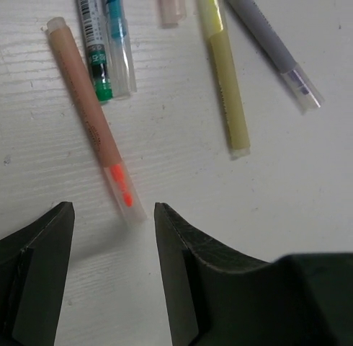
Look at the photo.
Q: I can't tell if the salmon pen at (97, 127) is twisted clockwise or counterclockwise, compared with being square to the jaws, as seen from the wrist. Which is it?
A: CCW
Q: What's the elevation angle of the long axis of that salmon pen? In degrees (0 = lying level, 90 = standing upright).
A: 0 degrees
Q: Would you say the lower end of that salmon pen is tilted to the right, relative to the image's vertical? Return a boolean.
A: True
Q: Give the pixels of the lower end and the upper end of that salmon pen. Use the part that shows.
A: (137, 222) and (52, 19)
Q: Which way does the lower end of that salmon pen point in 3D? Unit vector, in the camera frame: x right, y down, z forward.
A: [0.33, 0.91, 0.26]
